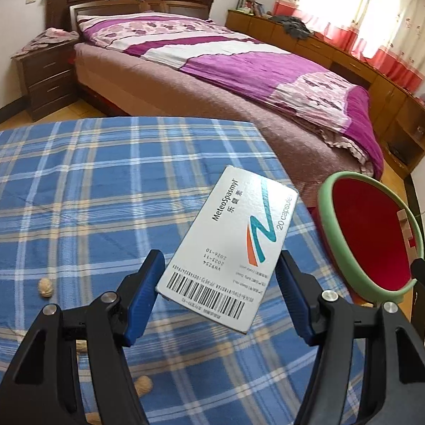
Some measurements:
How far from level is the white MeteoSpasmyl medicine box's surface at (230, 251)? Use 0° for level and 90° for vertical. 14°
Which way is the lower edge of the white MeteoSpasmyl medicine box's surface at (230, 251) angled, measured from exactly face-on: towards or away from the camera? towards the camera
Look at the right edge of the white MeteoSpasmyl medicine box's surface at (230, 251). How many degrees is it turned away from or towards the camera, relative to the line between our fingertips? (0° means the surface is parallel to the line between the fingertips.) 1° away from the camera
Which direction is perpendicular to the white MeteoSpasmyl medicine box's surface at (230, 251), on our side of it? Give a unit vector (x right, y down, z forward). x=-0.01, y=-0.51, z=-0.86
